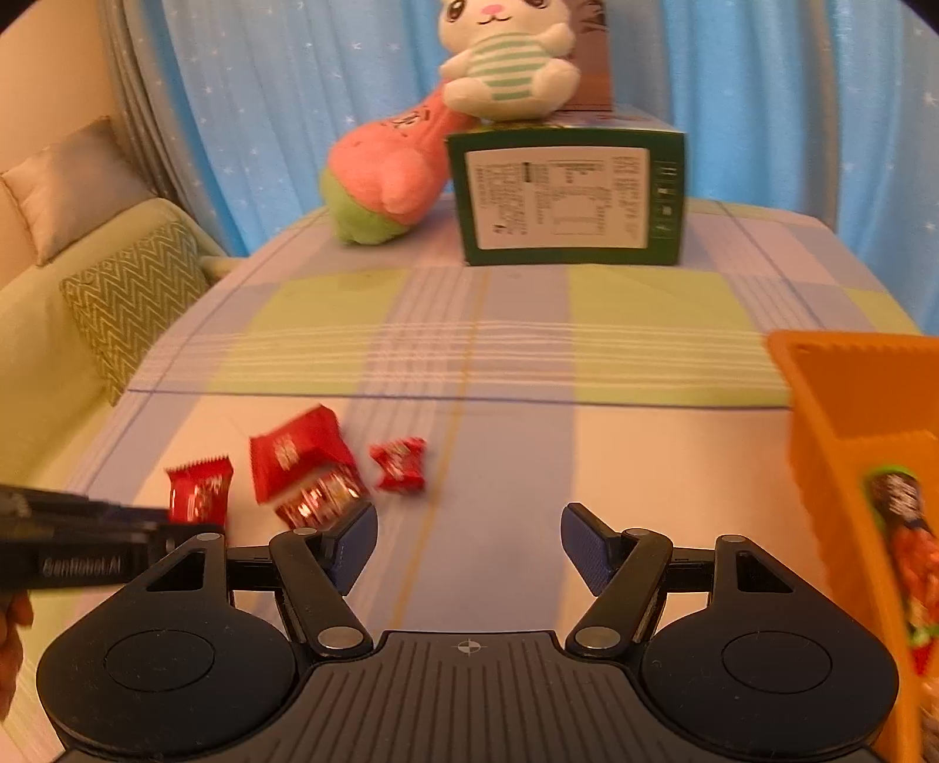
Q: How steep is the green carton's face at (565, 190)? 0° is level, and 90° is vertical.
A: 86 degrees
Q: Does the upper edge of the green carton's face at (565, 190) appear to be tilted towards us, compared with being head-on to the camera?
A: yes
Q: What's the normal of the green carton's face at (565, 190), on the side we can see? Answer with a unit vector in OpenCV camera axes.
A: [-0.17, 0.63, -0.76]
